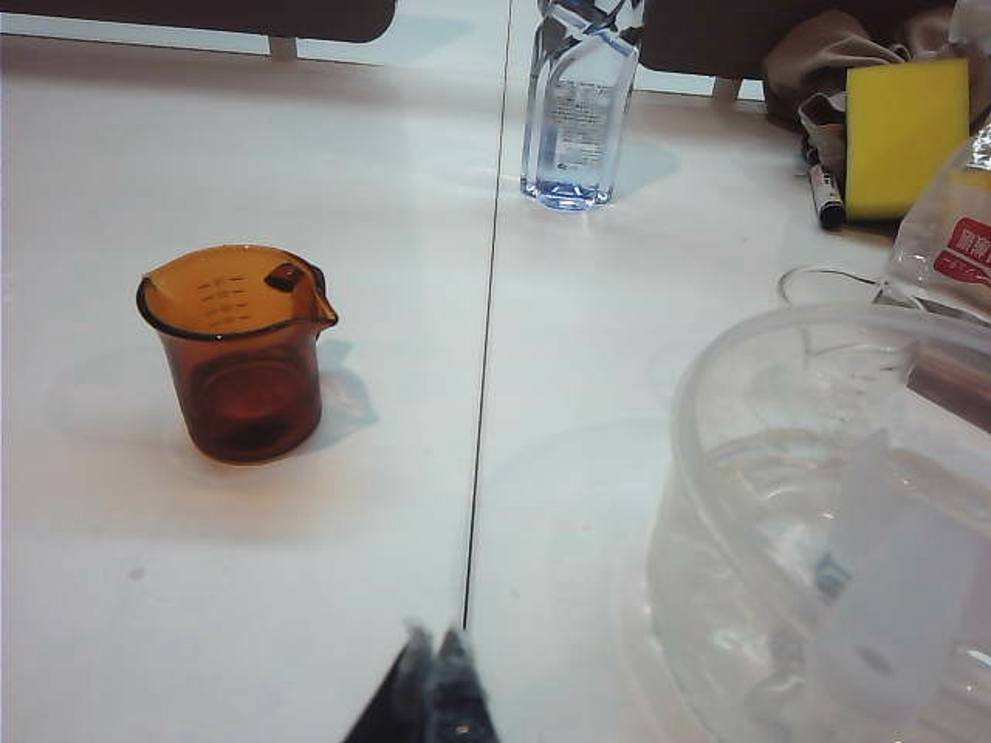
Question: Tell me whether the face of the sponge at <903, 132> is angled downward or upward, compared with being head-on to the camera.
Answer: Up

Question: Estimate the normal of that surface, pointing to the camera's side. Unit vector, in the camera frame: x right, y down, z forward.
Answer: x=-0.41, y=-0.19, z=-0.89

